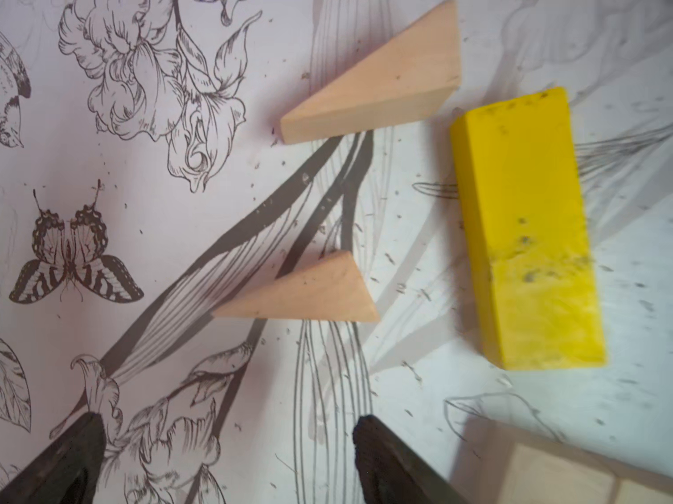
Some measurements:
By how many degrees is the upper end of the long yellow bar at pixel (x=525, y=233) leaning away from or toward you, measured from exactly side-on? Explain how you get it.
Ends: upper (x=504, y=98); lower (x=546, y=373)
Axis, lower to upper (right, down, forward): x=-0.15, y=-0.99, z=0.00
Result: 2° toward

